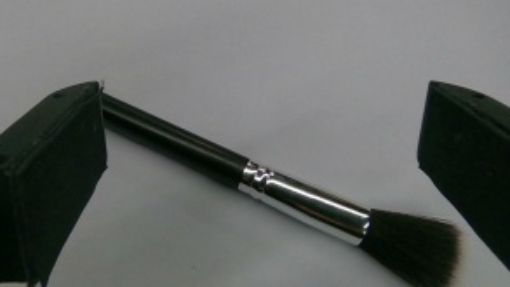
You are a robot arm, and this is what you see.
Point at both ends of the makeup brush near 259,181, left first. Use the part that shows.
98,105 and 454,271

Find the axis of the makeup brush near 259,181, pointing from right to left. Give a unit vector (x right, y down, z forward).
x=-0.91, y=-0.39, z=0.11

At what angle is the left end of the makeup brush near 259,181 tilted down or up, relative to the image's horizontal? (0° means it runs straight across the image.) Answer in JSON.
{"direction": "up", "degrees": 25}

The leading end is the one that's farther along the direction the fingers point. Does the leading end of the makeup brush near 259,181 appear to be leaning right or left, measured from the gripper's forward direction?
Left

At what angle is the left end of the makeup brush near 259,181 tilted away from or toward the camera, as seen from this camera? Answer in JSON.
{"direction": "away", "degrees": 4}

